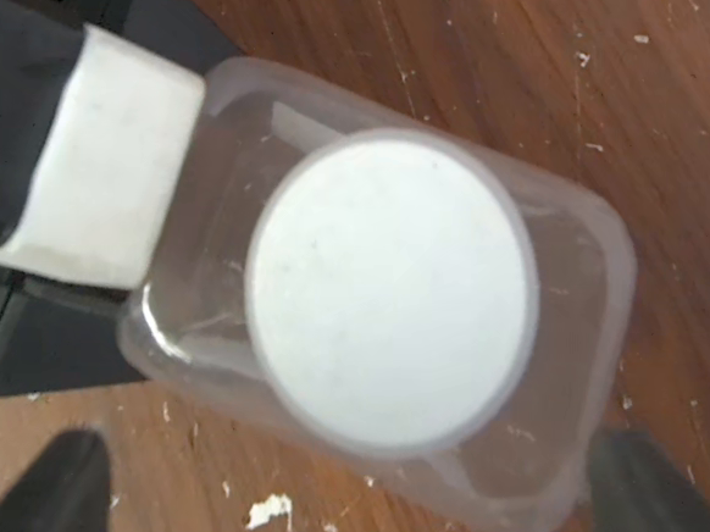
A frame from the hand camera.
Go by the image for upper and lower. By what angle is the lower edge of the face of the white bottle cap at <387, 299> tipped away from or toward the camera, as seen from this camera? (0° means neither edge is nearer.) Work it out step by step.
Normal (right, down, forward): x=0.09, y=0.08, z=-0.99
Result: away by 7 deg
